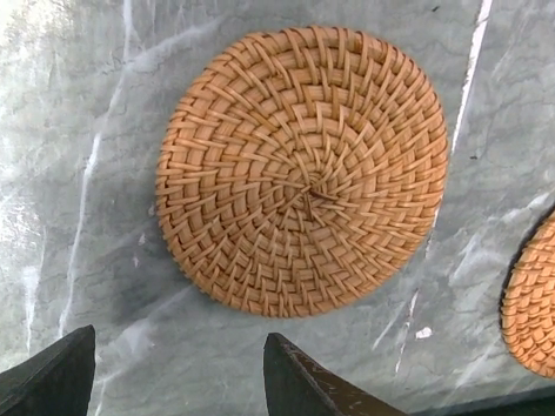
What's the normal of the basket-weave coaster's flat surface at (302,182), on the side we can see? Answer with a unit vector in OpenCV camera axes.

(0.30, 0.29, -0.91)

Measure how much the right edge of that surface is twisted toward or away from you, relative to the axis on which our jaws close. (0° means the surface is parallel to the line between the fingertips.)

away from me by 9 deg

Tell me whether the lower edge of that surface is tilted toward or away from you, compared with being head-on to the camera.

away from me

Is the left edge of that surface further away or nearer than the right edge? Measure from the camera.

nearer

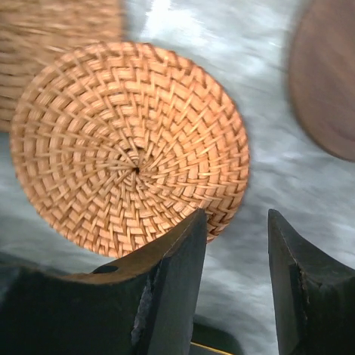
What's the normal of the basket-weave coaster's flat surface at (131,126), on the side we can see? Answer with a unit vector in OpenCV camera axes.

(-0.11, 0.25, -0.96)

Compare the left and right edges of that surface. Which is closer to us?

the right edge

